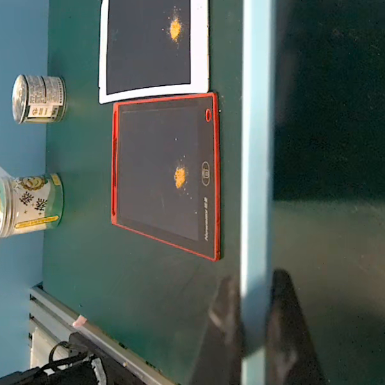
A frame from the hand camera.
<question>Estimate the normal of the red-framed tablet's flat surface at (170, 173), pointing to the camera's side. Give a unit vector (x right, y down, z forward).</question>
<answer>[-0.82, 0.08, -0.56]</answer>
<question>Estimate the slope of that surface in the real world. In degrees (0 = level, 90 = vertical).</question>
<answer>1°.</answer>
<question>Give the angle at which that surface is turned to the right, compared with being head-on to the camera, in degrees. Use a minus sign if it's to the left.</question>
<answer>-58</answer>
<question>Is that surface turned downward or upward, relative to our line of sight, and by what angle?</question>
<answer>5° down.</answer>
